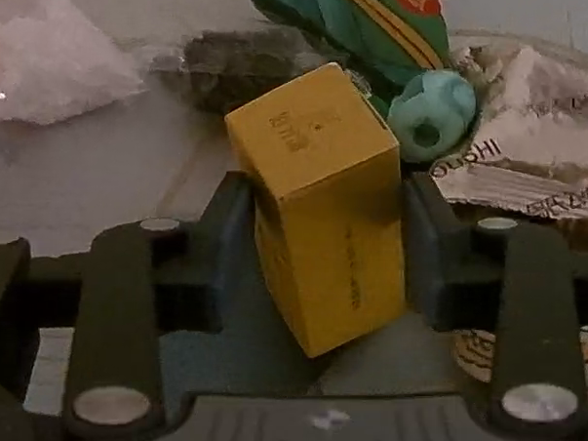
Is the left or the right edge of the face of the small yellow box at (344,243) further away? the right edge
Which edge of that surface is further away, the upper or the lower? the lower edge
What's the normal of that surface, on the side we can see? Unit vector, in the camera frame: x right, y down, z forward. [0.33, 0.70, -0.64]
